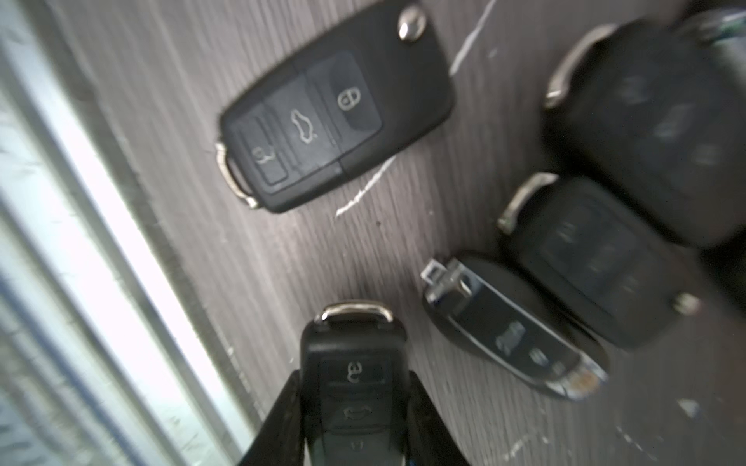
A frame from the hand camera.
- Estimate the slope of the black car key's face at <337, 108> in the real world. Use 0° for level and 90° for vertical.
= 2 deg.
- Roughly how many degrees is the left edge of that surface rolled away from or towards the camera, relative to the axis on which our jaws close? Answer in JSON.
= {"direction": "away", "degrees": 3}
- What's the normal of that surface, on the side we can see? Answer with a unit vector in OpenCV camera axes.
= (-0.02, 0.28, -0.96)
